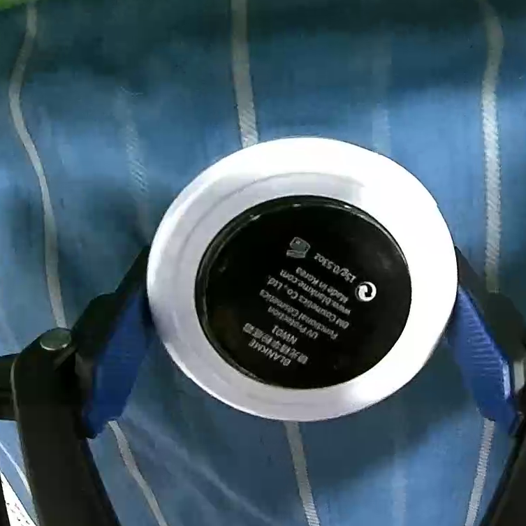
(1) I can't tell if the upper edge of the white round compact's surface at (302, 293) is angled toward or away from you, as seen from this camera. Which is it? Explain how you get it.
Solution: Normal (right, down, forward): [-0.11, 0.23, -0.97]
Result: Toward me.
